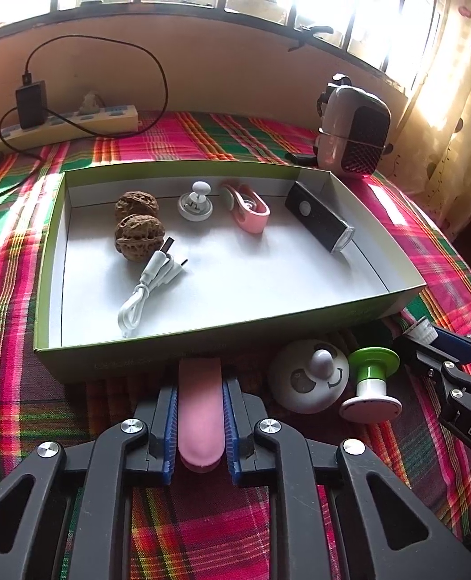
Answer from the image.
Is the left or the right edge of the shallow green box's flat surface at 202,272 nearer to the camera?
Left.
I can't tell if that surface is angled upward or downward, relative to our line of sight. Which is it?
Up.
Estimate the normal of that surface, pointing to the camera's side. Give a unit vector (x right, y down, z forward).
x=0.24, y=-0.62, z=-0.75
